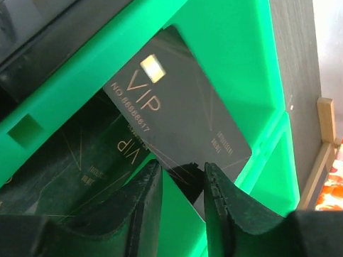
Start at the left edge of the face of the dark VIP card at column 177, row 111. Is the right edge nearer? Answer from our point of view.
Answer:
no
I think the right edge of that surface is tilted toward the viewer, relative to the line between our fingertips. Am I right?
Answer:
no
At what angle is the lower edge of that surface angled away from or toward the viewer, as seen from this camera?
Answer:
away by 6°
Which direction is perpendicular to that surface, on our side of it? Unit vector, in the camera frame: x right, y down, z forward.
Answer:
(0.61, 0.12, -0.78)
